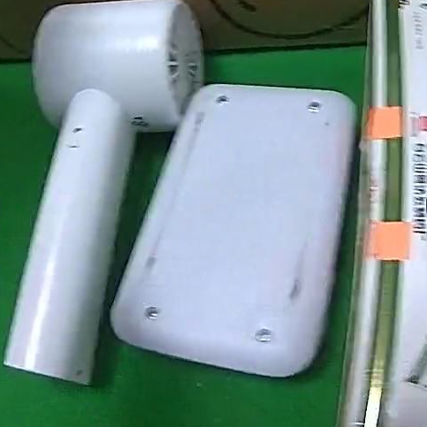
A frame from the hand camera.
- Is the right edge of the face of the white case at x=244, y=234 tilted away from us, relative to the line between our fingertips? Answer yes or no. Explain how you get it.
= Normal (right, down, forward): x=-0.21, y=-0.45, z=-0.87
Line between the fingertips: x=1.00, y=0.00, z=0.03
Result: no
